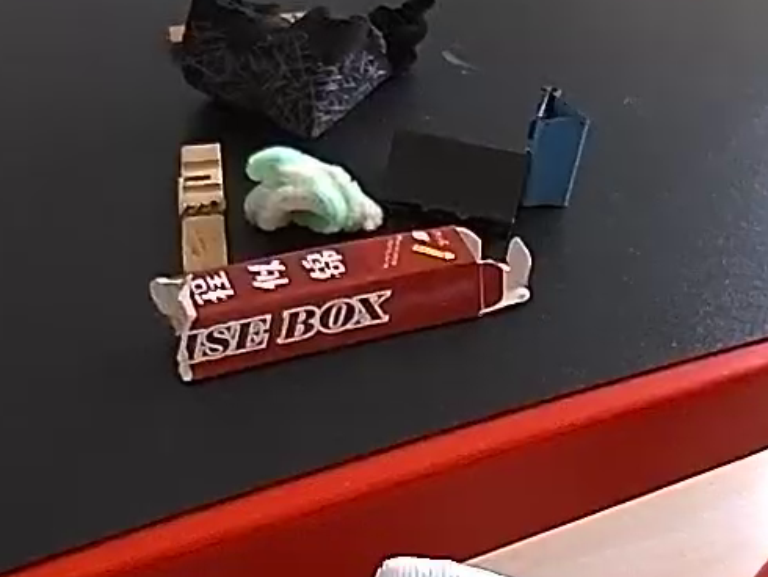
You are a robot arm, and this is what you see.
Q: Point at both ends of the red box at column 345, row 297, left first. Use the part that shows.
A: column 159, row 340 and column 532, row 261
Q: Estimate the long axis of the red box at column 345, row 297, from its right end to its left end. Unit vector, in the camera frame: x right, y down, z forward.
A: (-0.93, 0.18, -0.32)
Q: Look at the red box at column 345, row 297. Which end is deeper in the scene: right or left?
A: The right end
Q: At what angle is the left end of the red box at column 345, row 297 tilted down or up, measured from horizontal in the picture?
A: Down by 12 deg
